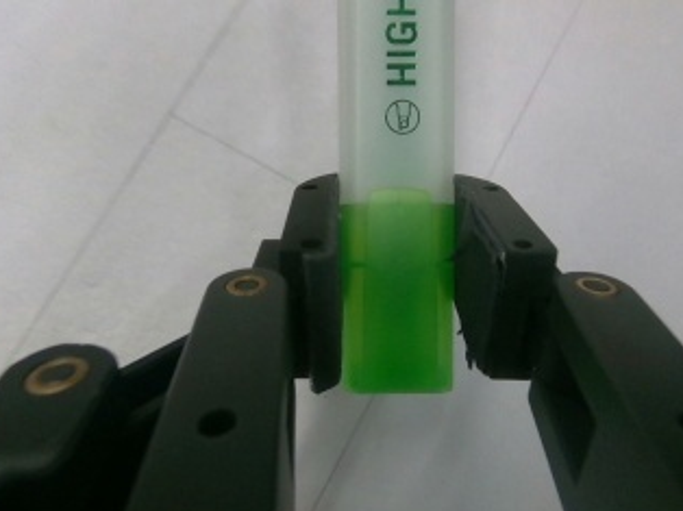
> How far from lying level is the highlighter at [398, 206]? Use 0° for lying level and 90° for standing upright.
7 degrees
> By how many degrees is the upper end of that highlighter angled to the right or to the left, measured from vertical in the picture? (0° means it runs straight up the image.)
0 degrees
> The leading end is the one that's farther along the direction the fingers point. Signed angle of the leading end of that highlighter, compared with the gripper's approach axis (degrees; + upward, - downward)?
72
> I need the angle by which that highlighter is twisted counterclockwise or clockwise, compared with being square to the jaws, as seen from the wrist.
1 degree clockwise
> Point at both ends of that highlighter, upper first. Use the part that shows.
[400, 0] and [397, 394]
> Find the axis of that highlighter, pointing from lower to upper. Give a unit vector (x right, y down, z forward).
(0.01, -1.00, 0.01)
